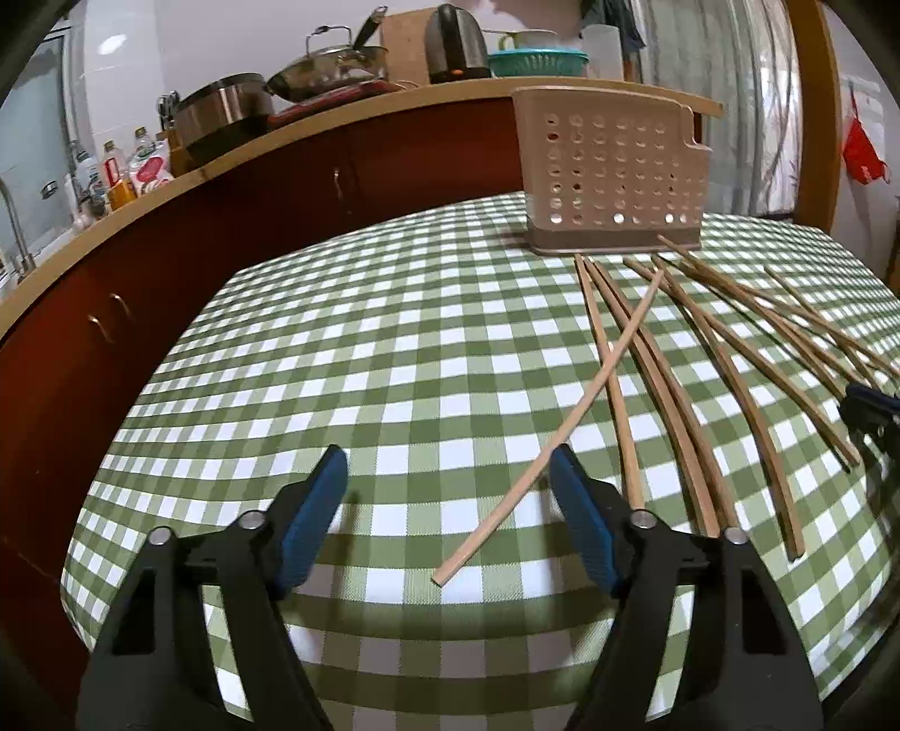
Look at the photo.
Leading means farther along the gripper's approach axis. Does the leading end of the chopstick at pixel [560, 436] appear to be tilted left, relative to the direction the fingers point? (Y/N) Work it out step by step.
Ends: upper [662, 272]; lower [435, 582]
Axis, lower to upper (right, down, forward): x=0.67, y=-0.60, z=0.45
Fingers: x=-0.01, y=-0.27, z=0.96
Result: N
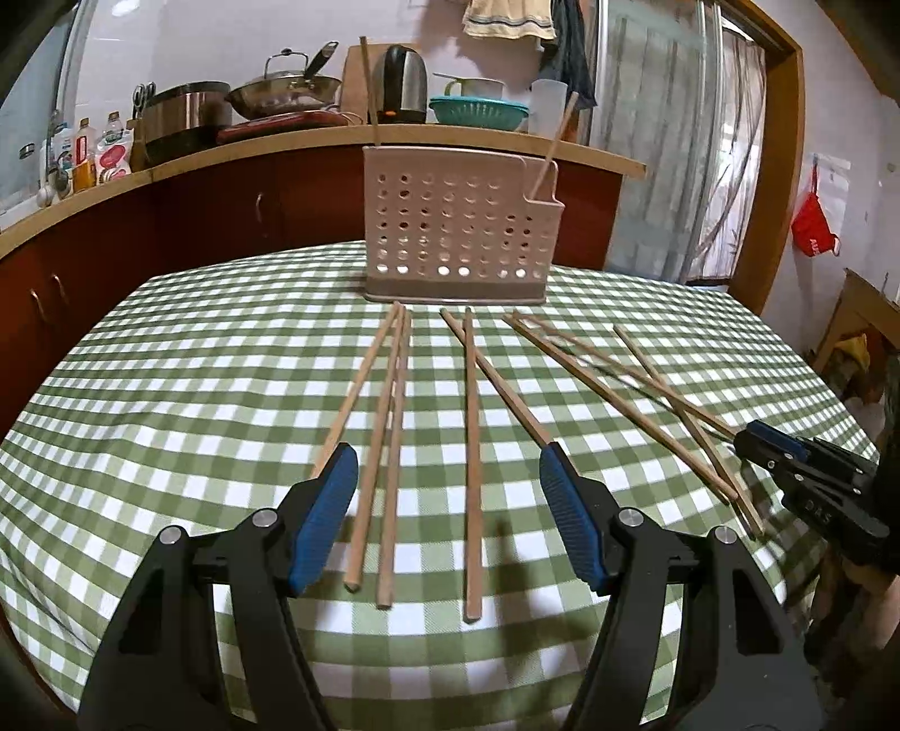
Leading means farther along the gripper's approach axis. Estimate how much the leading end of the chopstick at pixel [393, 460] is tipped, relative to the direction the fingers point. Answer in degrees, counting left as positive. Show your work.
Ends: upper [408, 310]; lower [385, 608]
Axis, lower to upper (right, down, forward): x=-0.05, y=-0.60, z=0.80
Fingers: x=-0.01, y=-0.27, z=0.96
Result: 2
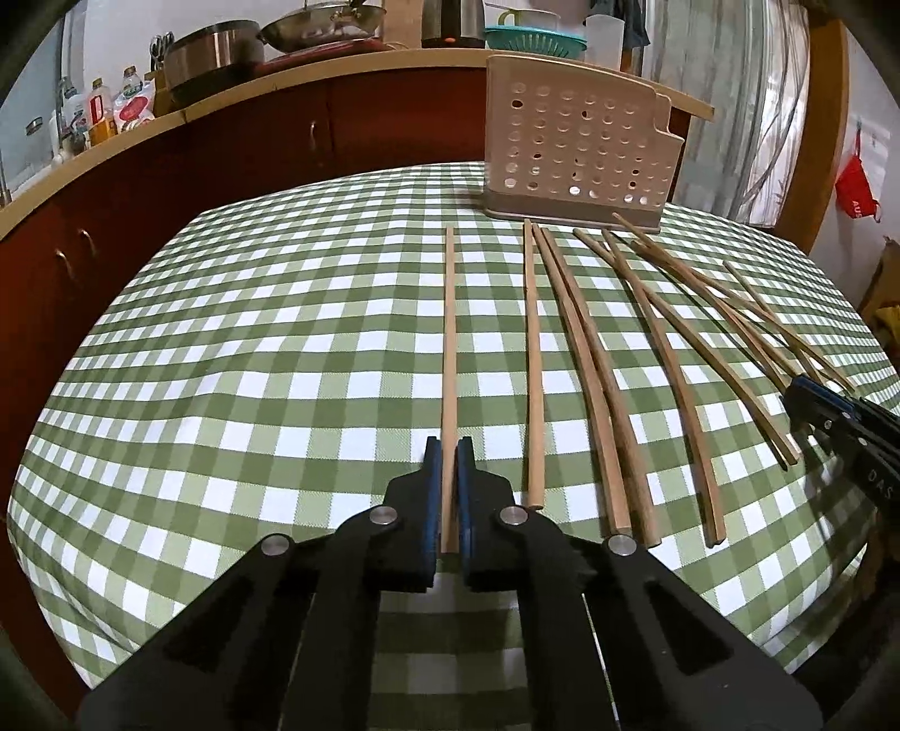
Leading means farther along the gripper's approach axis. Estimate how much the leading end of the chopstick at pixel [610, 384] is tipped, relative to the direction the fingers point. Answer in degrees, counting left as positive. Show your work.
Ends: upper [544, 227]; lower [652, 546]
Axis, lower to upper (right, down, forward): x=0.02, y=-0.74, z=0.68
Fingers: x=-0.01, y=-0.27, z=0.96
Result: -2
